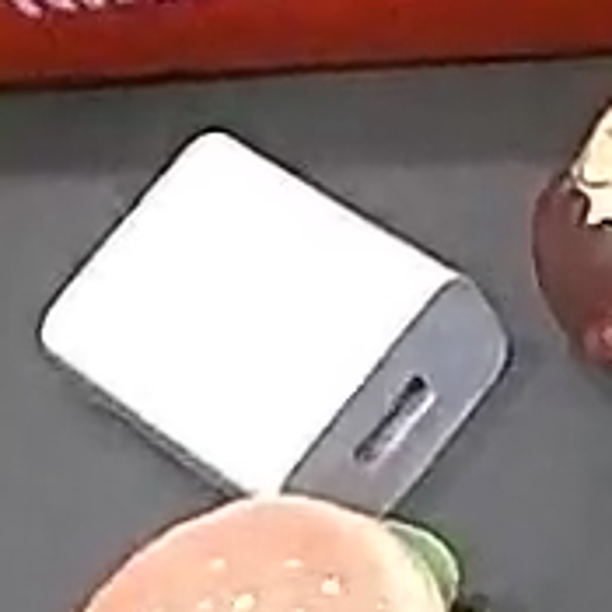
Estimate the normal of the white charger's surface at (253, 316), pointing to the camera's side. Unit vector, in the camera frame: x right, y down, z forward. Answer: (-0.44, -0.48, -0.76)
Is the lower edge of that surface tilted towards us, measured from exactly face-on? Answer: yes
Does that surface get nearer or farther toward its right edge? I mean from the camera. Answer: nearer
